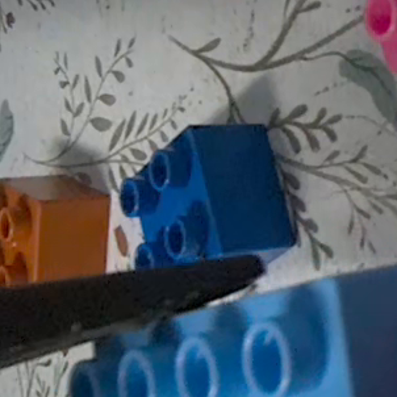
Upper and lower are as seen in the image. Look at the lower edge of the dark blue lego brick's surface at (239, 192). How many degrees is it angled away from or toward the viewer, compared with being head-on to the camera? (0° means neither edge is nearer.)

23° toward

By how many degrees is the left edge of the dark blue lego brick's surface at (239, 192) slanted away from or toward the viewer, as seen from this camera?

29° toward

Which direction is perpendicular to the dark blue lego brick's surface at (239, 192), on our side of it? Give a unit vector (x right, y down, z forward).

(0.42, -0.35, -0.84)

